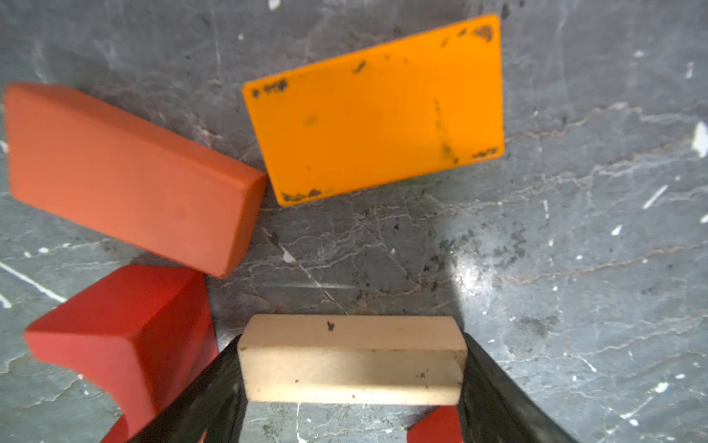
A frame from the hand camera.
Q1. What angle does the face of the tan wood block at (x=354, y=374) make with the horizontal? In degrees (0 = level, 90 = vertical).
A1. 2 deg

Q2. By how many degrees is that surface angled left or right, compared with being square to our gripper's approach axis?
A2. left by 2 deg

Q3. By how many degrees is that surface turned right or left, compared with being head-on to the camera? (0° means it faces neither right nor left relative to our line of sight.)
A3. left by 2 deg

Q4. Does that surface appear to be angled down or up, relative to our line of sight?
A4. down

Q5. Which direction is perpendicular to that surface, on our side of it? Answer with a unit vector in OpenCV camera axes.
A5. [-0.03, 0.35, -0.94]

